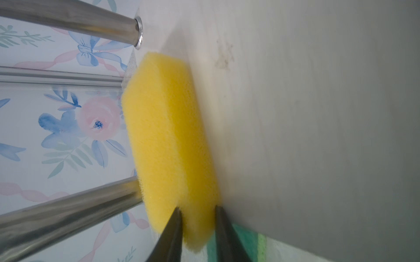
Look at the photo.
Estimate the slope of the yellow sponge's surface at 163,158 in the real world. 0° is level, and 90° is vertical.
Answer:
7 degrees
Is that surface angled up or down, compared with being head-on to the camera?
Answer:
down
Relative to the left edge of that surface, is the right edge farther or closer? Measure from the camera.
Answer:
closer
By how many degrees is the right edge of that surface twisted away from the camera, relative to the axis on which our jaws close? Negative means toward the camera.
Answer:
-44
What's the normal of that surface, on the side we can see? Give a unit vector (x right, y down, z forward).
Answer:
x=-0.64, y=0.13, z=-0.76
